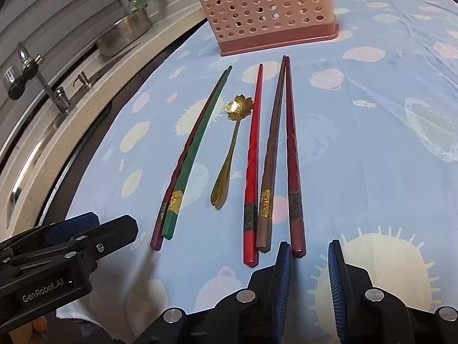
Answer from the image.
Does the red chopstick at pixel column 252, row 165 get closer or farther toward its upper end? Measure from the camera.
Farther.
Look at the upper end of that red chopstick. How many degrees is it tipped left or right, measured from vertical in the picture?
Right by 3°.
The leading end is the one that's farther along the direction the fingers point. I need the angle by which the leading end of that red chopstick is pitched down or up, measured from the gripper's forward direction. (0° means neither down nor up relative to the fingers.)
Up by 40°.
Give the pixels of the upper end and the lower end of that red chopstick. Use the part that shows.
column 261, row 63 and column 250, row 267
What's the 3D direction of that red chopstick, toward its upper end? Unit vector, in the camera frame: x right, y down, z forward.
(0.09, -0.76, 0.64)
